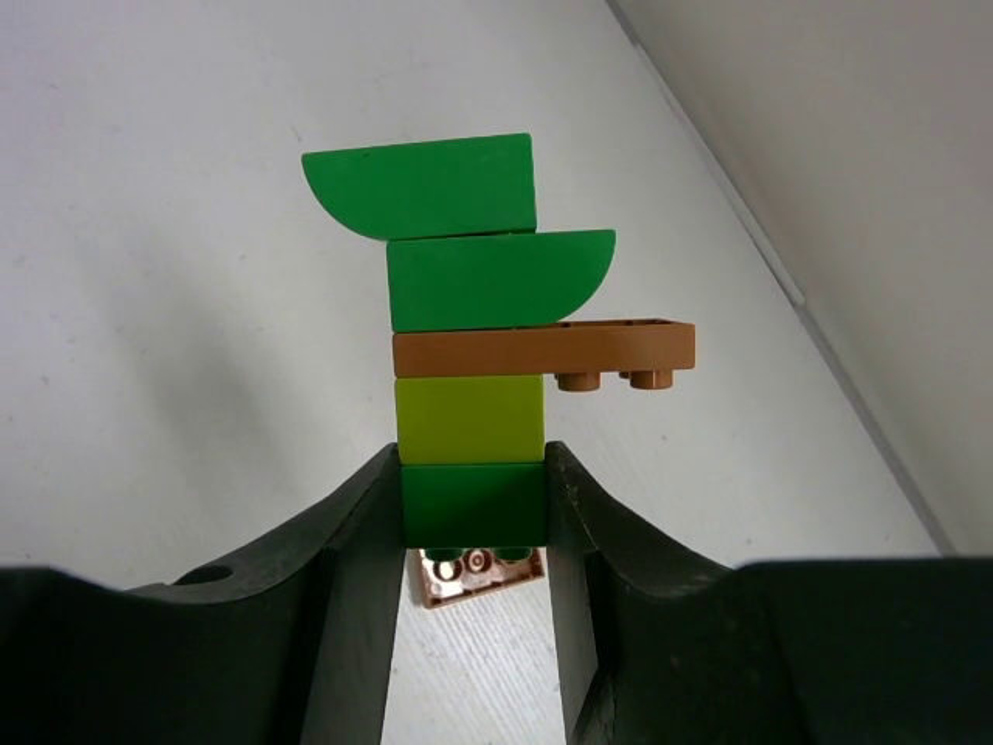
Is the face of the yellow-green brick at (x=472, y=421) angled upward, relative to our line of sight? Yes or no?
No.
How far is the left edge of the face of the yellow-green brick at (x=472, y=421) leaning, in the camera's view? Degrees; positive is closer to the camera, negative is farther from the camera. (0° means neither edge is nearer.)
-2
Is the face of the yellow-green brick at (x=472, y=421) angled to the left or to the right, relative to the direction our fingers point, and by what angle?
To the right by 1°.
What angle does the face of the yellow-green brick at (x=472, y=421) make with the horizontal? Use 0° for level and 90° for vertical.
32°.
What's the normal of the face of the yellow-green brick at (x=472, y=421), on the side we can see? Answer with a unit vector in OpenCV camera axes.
(0.00, 0.14, -0.99)
